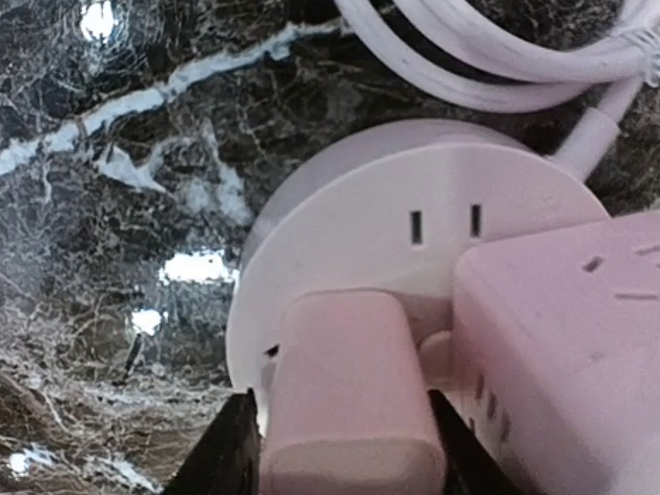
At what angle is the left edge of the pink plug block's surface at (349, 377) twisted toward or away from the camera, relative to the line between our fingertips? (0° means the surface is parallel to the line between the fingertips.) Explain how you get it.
Normal (right, down, forward): x=-0.05, y=-0.91, z=-0.41
Line between the fingertips: x=1.00, y=-0.02, z=-0.02
Result: 1 degree away from the camera
